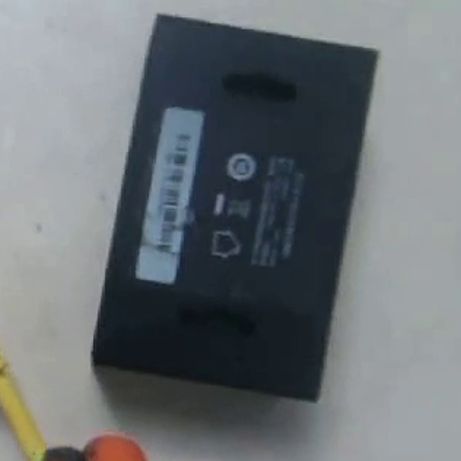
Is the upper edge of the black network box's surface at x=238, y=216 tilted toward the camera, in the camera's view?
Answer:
no
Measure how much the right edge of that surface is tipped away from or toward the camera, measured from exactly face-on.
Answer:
12° away from the camera
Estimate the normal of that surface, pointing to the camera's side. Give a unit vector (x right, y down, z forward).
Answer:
(0.19, -0.16, -0.97)
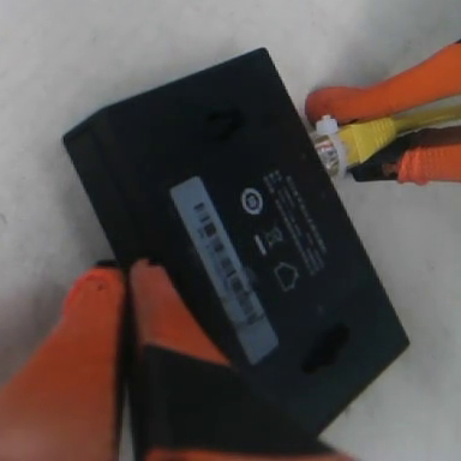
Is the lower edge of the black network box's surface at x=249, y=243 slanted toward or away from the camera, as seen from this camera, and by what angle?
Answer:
8° toward the camera
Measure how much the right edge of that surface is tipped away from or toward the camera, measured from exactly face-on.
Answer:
41° away from the camera
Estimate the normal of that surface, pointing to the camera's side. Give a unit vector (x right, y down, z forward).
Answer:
(0.63, -0.13, -0.76)
